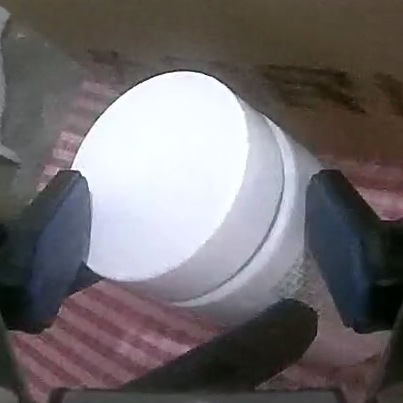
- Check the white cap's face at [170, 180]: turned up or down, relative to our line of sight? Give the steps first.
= Normal (right, down, forward): [-0.48, -0.37, -0.80]
Result: up
